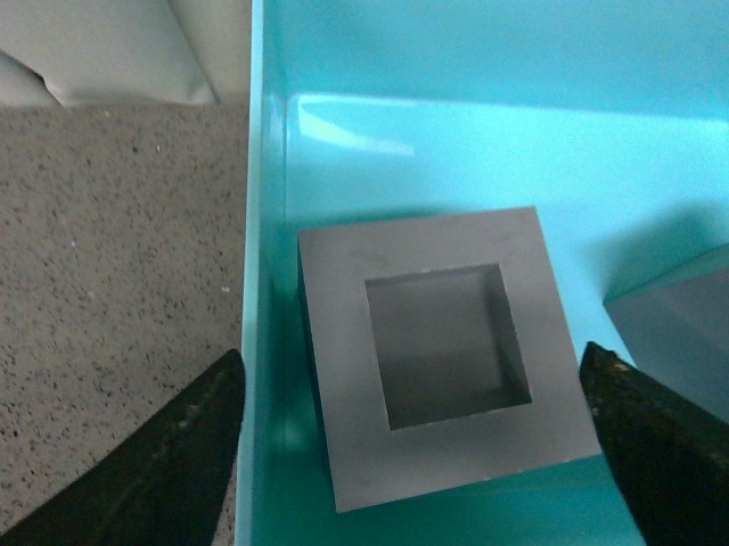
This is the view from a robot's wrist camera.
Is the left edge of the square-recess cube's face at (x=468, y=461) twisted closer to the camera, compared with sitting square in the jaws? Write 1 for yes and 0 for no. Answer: 1
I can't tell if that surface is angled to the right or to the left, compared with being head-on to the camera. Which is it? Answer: right
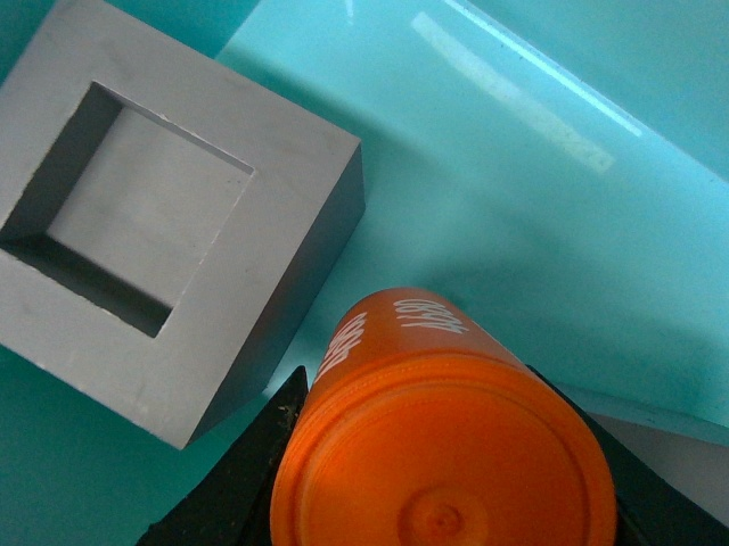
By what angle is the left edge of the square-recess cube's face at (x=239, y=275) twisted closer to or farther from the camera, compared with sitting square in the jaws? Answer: 1 degree farther
